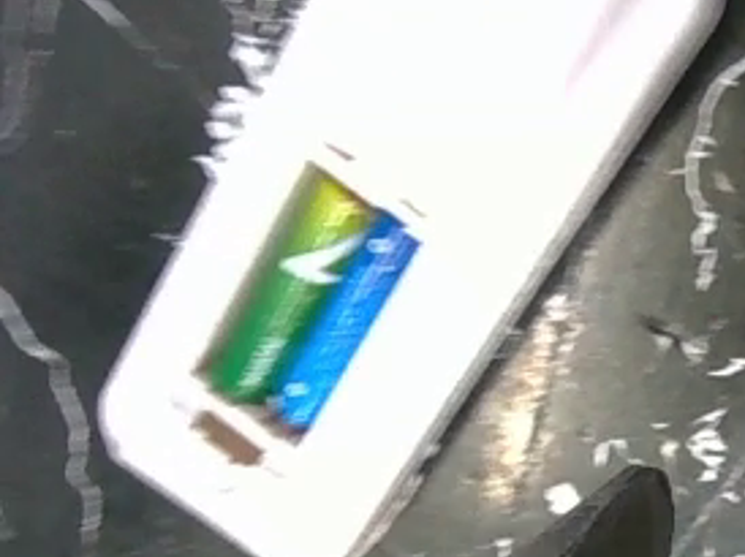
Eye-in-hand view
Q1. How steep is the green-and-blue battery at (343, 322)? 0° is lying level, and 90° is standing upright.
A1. 0°

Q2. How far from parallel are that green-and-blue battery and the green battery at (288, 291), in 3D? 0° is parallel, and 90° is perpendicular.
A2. 1°

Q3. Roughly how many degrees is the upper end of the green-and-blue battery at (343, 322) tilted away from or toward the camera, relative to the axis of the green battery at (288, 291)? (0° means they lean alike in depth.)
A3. 0°

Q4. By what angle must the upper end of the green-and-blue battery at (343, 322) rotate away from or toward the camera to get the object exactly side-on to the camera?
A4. turn it away from the camera by 32°

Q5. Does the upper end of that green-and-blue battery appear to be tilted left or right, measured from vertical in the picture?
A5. right

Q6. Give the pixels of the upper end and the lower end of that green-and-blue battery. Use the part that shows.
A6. (403, 223) and (282, 425)

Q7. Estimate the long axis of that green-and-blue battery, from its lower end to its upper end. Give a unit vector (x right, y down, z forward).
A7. (0.43, -0.76, -0.49)

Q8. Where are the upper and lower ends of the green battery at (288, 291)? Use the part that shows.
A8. (348, 189) and (226, 397)

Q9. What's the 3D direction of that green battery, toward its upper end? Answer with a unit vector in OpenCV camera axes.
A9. (0.44, -0.76, -0.48)

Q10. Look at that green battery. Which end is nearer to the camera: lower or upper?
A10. upper

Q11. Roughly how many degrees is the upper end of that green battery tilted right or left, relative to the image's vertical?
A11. right by 30°

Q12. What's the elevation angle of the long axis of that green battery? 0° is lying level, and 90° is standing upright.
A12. 1°

